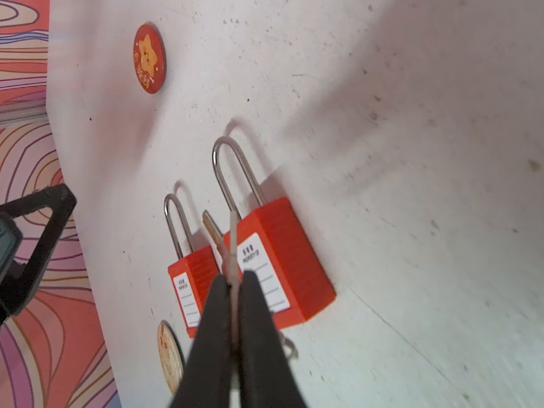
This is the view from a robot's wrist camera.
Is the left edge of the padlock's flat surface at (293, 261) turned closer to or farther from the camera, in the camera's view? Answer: Closer.
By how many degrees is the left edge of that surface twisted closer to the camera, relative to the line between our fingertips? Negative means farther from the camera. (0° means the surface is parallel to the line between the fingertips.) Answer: 18
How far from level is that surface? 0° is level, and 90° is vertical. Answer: 85°.
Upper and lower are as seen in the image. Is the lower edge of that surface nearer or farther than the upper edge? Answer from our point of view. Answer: Nearer.
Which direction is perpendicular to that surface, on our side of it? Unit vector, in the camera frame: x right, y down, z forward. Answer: x=0.41, y=-0.33, z=-0.85
